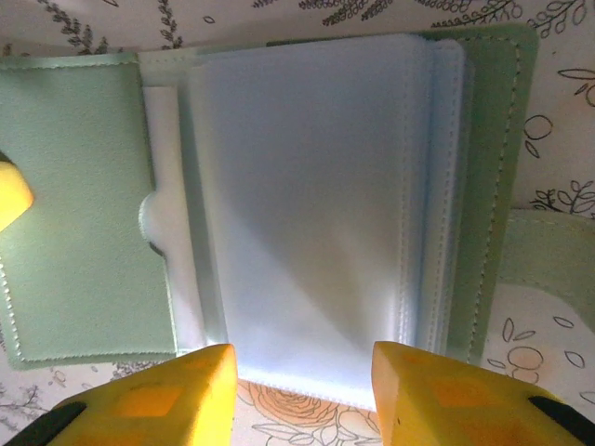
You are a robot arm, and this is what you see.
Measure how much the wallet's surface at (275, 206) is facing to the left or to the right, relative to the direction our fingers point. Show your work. Normal (right, down, forward): (-0.29, 0.33, -0.90)
Fingers: (0.00, -0.42, 0.91)
Result: Left by 17 deg.
